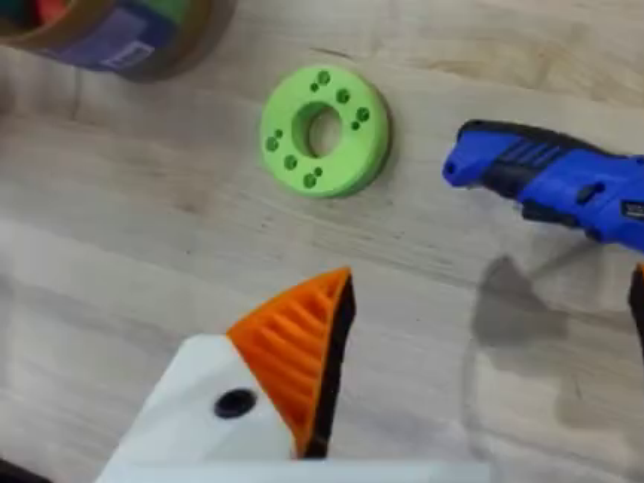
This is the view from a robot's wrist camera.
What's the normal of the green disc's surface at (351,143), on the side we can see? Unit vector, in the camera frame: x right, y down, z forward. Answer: [-0.49, -0.02, -0.87]
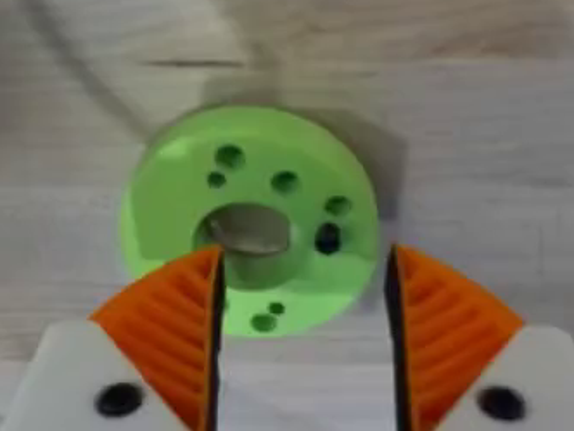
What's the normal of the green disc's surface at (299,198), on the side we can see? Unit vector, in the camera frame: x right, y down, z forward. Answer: [-0.04, 0.56, -0.83]
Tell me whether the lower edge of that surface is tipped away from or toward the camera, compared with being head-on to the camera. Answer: away
